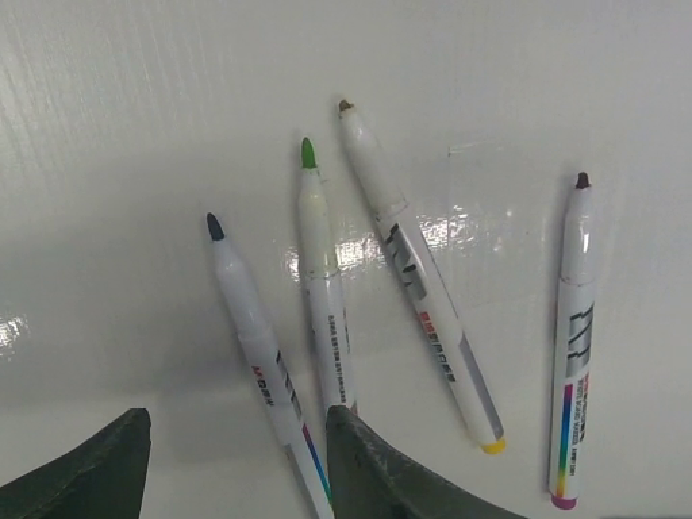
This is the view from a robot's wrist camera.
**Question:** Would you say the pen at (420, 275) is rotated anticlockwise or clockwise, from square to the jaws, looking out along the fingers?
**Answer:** anticlockwise

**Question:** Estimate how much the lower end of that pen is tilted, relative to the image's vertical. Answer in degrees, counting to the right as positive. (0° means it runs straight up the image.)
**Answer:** 24

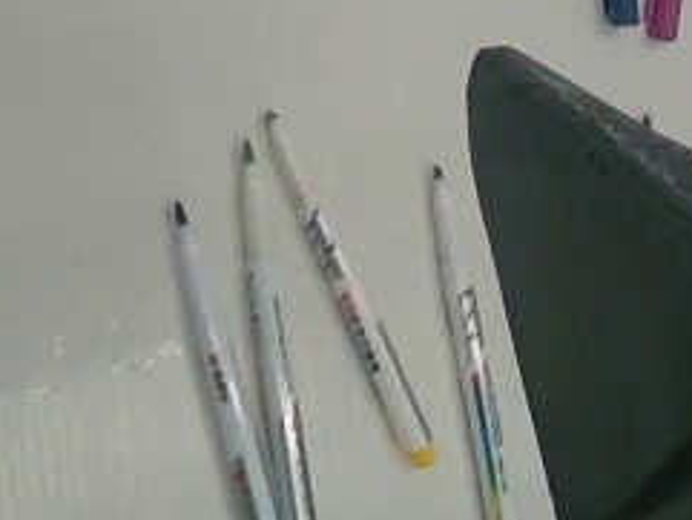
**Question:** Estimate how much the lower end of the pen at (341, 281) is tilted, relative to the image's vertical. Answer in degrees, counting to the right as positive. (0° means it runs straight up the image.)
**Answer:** 25

